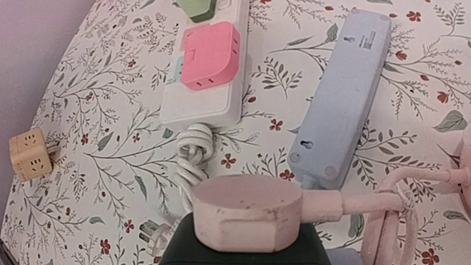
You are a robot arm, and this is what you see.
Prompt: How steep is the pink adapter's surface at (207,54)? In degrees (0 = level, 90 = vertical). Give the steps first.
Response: Normal (right, down, forward): x=-0.50, y=-0.33, z=-0.80
Up: x=-0.39, y=-0.38, z=-0.84
Result: 7°

